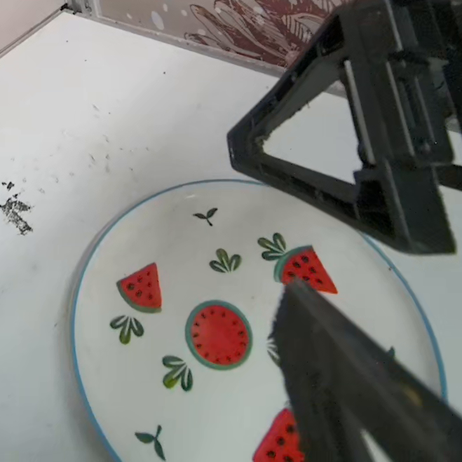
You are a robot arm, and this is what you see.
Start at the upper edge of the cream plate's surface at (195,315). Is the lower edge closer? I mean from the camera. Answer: Yes.
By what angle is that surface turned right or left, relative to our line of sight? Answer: 5° left.
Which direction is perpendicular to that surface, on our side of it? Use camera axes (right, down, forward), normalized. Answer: (-0.04, -0.60, -0.80)
